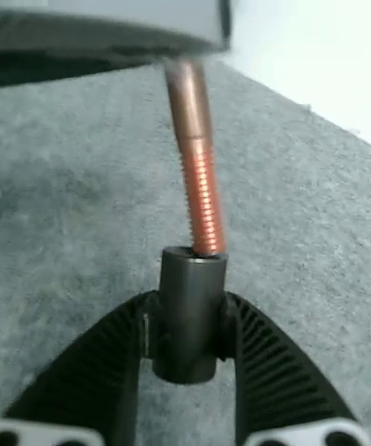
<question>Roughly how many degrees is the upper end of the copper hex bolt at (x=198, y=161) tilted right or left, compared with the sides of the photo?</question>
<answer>8 degrees left.</answer>
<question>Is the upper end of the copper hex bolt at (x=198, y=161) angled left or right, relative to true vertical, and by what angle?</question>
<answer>24 degrees left.</answer>
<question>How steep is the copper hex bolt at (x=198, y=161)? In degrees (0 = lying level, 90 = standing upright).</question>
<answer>56 degrees.</answer>
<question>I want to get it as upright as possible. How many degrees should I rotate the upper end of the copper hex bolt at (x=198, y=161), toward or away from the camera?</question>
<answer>Turn it 28 degrees toward the camera.</answer>
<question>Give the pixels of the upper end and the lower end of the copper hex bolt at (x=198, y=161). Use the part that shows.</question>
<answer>(x=184, y=60) and (x=210, y=255)</answer>
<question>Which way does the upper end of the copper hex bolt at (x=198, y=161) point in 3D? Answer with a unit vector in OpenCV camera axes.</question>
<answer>[-0.14, -0.96, -0.23]</answer>
